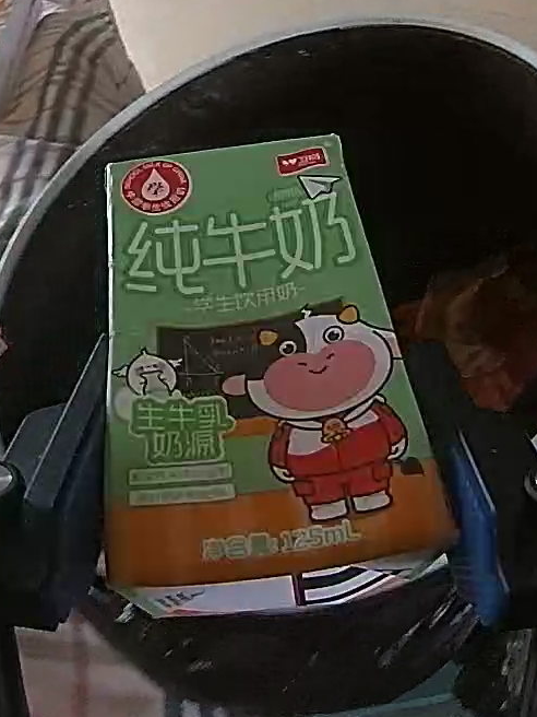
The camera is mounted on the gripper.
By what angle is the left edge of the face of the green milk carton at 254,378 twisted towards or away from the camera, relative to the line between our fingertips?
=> away by 2 deg
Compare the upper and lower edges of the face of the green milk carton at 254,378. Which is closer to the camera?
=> lower
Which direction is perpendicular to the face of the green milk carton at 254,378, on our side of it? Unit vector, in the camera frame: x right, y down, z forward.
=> [-0.03, -0.50, -0.87]
